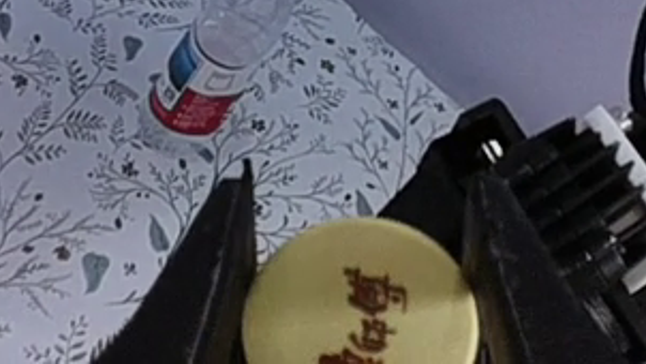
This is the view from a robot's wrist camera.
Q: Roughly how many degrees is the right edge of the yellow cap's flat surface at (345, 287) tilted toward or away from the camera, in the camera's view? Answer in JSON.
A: {"direction": "toward", "degrees": 2}
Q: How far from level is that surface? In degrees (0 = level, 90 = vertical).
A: 31 degrees
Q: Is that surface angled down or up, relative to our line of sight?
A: up
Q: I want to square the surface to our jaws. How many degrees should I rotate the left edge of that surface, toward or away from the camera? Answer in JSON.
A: {"turn": "toward", "degrees": 1}
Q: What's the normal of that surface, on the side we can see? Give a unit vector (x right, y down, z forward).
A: (-0.06, -0.42, -0.91)
